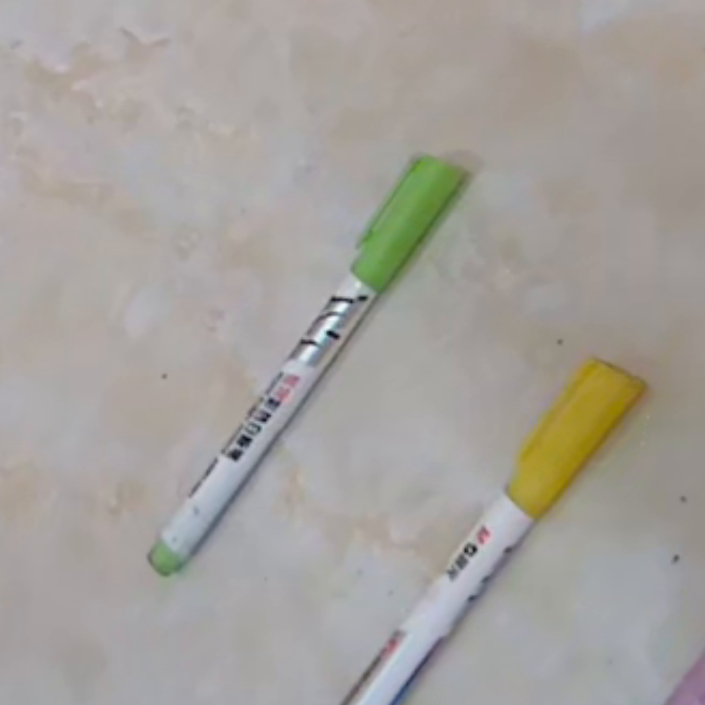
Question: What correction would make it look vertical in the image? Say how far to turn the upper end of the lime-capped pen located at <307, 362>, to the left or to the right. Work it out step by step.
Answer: Ends: upper <449, 159>; lower <159, 572>
Result: Turn it 35° to the left.

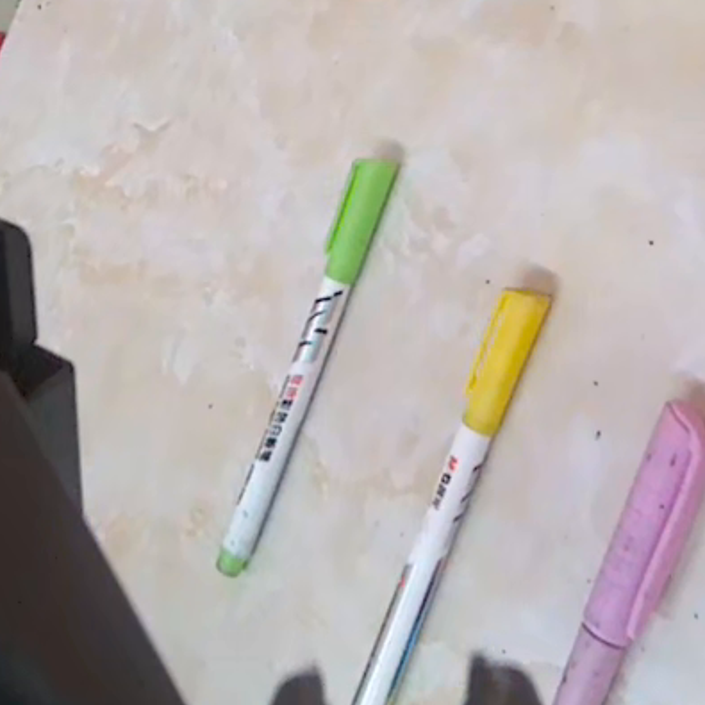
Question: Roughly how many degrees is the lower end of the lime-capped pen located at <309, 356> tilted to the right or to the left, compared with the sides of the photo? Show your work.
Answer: Ends: lower <228, 575>; upper <383, 154>
Result: 20° to the left.

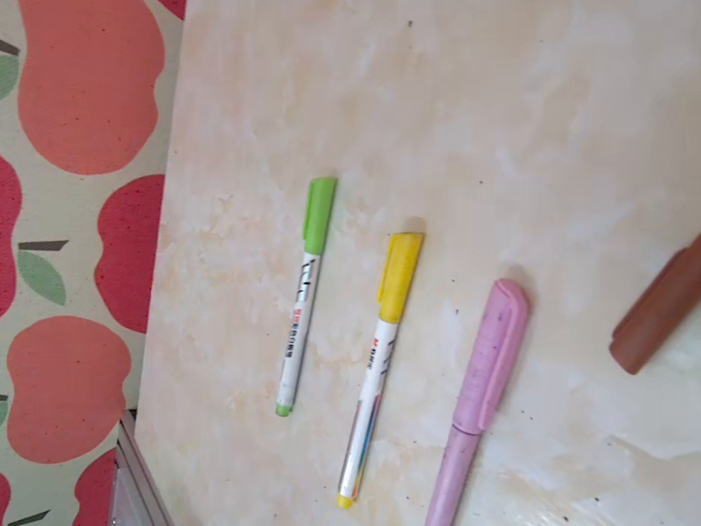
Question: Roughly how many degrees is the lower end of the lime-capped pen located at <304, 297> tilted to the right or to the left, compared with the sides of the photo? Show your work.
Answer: Ends: lower <283, 416>; upper <326, 175>
Result: 10° to the left.

